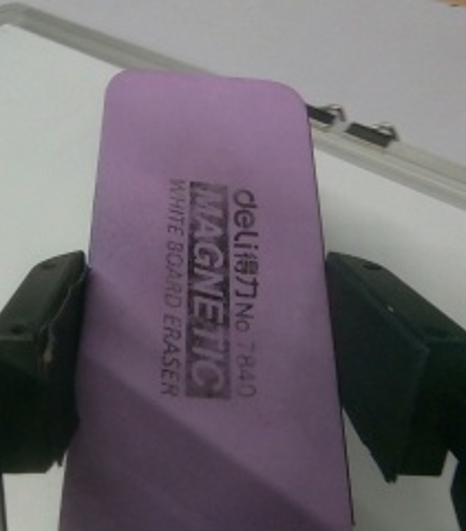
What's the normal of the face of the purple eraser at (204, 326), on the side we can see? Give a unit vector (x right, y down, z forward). x=0.17, y=-0.40, z=-0.90
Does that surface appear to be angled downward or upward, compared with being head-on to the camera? upward
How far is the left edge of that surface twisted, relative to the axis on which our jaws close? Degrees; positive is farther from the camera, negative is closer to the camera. -1
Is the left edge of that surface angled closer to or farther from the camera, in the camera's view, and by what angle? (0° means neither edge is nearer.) closer to the camera by 7 deg
